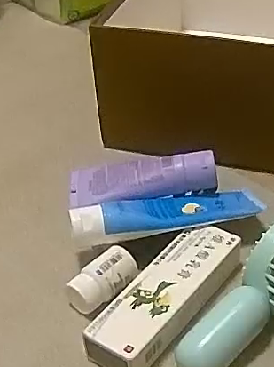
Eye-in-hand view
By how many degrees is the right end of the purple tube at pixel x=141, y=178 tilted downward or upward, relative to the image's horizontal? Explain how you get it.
Ends: right x=216, y=169; left x=67, y=188
Result: 7° upward.

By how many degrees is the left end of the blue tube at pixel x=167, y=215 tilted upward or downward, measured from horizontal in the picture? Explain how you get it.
Ends: left x=71, y=229; right x=264, y=201
Result: 8° downward.

